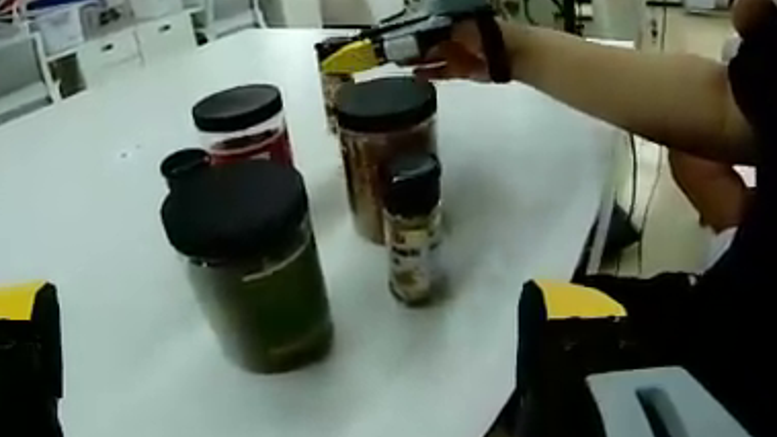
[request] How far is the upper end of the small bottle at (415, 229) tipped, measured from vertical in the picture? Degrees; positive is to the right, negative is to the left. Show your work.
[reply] Ends: upper (409, 153); lower (418, 305)
Result: -3
